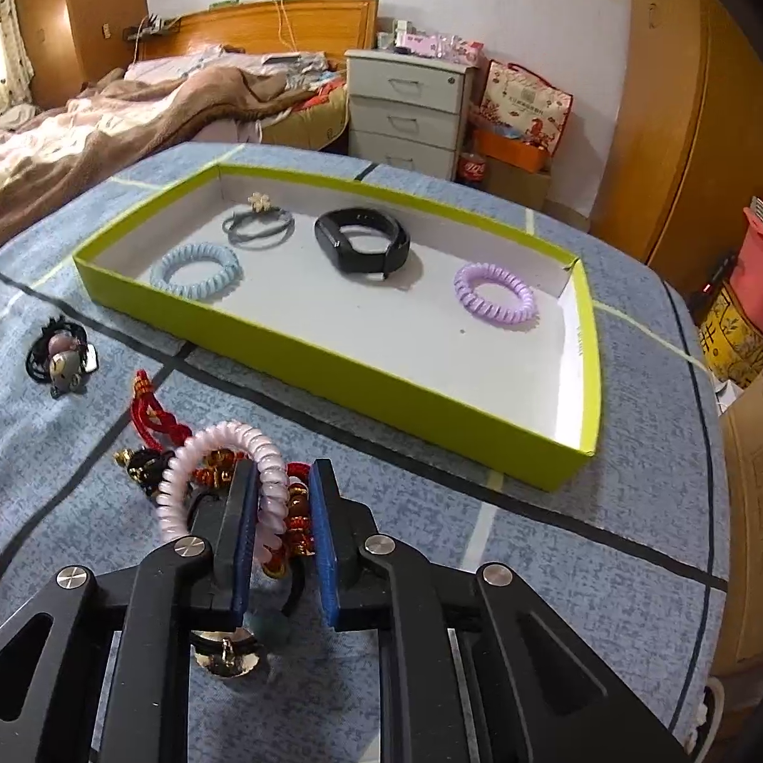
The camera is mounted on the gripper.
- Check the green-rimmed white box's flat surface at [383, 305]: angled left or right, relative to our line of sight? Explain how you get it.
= Normal (right, down, forward): (0.15, -0.61, -0.78)
Result: Right.
